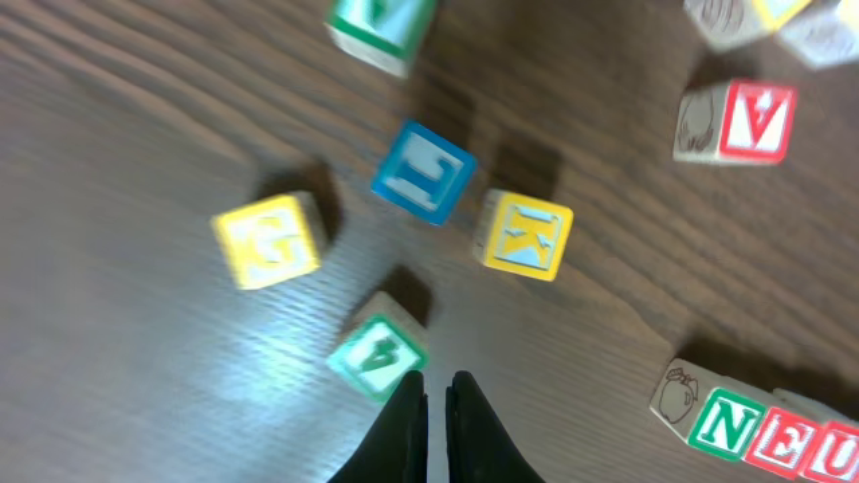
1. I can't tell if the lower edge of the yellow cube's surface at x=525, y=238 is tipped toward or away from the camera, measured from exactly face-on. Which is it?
away
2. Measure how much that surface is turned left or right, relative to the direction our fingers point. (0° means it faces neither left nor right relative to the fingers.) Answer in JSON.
{"direction": "right", "degrees": 4}
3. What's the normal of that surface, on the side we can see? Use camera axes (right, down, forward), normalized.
x=0.07, y=0.16, z=-0.99
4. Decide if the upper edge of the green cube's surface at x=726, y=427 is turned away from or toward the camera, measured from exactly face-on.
toward
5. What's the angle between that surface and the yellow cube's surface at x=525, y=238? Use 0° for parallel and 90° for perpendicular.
1°
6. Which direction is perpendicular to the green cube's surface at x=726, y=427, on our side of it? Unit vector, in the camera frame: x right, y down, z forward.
x=0.06, y=0.14, z=-0.99
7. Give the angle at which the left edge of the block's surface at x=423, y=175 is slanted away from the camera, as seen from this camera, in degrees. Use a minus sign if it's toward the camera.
-5
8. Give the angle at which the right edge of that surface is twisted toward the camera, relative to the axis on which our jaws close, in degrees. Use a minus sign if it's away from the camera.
-6
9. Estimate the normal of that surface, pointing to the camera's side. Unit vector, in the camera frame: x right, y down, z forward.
x=0.09, y=0.14, z=-0.99
